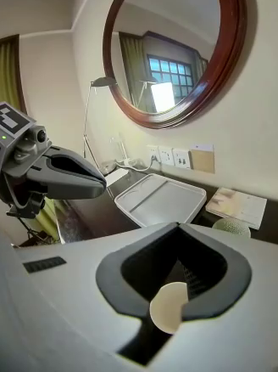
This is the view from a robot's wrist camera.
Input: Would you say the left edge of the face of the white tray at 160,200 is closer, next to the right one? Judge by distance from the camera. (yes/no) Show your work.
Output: Normal (right, down, forward): (-0.31, -0.77, -0.56)
Result: No.
